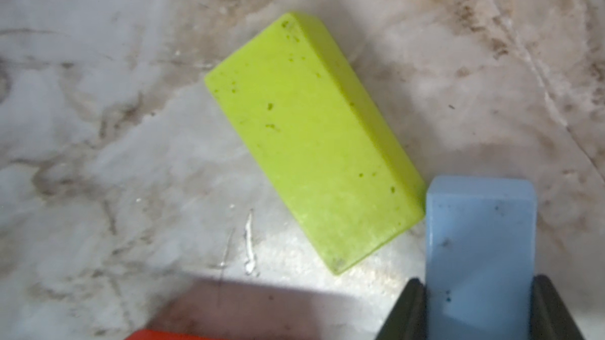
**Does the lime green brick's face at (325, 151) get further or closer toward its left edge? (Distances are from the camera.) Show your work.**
Normal (right, down, forward): x=-0.48, y=0.27, z=-0.83
Result: further

